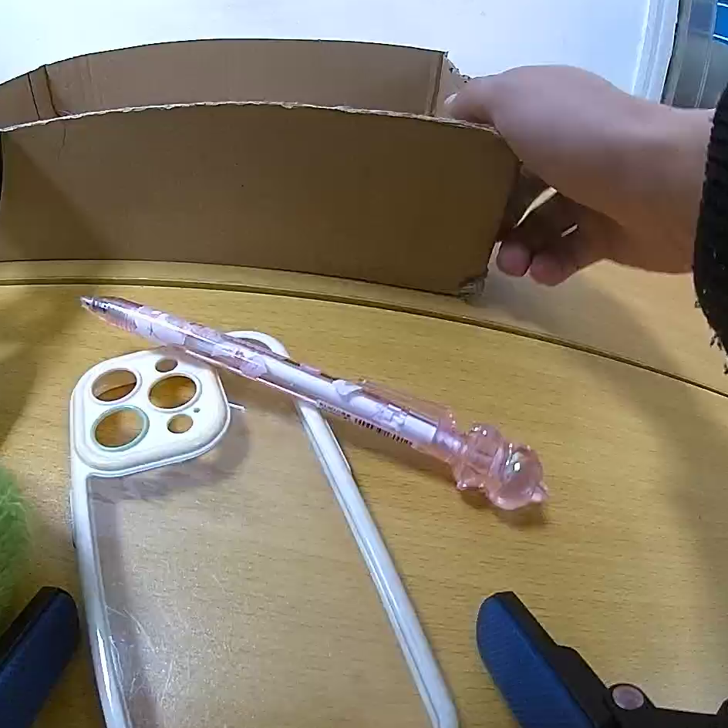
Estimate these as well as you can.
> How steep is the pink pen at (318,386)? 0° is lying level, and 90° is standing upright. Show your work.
Ends: right (549,488); left (81,299)
Axis, left to right (right, down, forward): [0.92, 0.36, -0.17]
Up: [0.14, -0.73, -0.67]
Result: 1 degree
